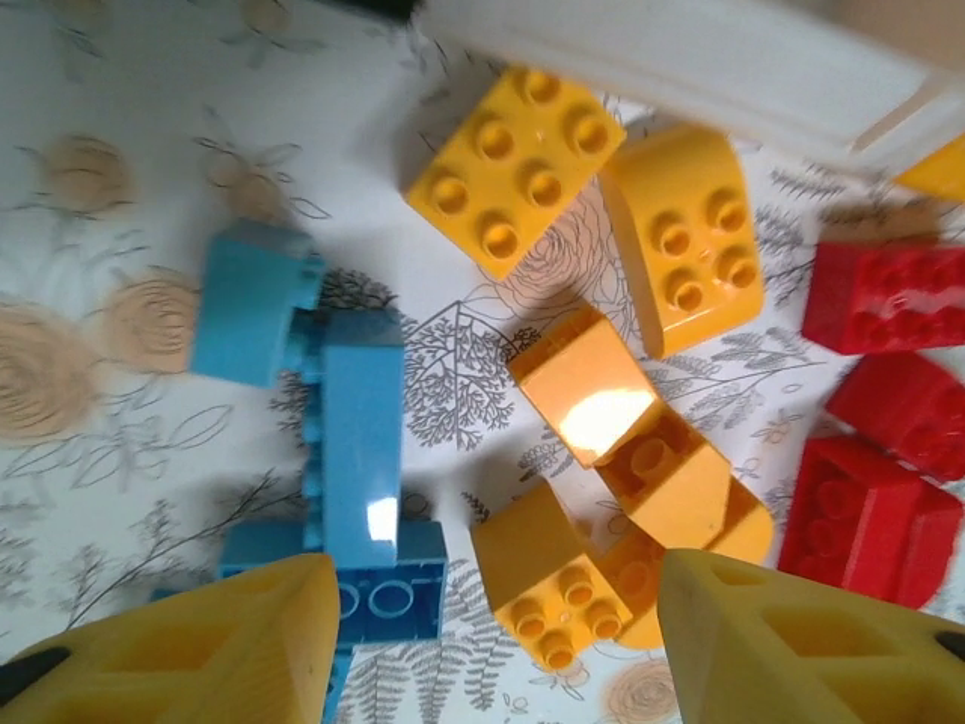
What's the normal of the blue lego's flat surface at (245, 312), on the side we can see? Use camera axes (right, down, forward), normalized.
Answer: [0.17, 0.35, -0.92]
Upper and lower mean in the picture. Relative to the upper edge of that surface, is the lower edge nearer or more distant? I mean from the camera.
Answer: more distant
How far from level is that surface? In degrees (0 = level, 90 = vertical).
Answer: 1 deg
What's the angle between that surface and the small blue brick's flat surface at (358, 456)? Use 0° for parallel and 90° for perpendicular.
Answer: 0 deg
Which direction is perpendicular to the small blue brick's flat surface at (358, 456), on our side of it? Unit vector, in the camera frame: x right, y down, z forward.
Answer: [0.16, 0.35, -0.92]
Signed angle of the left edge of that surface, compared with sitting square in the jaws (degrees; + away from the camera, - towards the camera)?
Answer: -10
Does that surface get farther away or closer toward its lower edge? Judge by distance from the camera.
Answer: farther away
